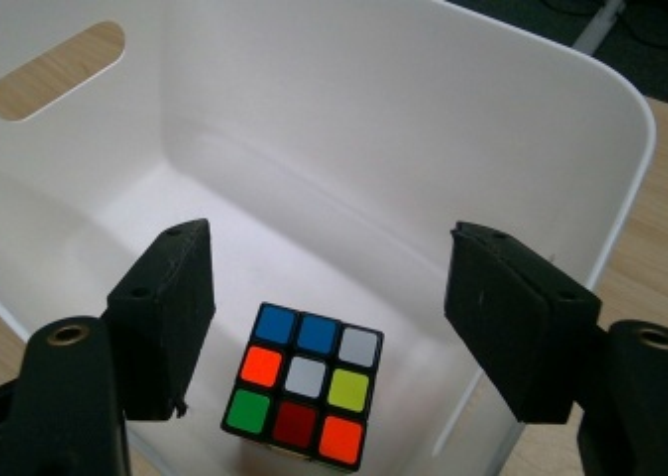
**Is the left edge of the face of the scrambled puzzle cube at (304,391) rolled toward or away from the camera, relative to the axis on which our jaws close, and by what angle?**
1° away

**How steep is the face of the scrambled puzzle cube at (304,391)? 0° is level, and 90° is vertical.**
1°

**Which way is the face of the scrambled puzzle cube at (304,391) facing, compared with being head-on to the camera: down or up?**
up

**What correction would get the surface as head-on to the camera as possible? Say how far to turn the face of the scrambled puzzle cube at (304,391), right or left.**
turn it 1° left

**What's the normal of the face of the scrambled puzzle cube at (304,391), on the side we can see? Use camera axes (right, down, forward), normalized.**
(0.08, -0.52, -0.85)

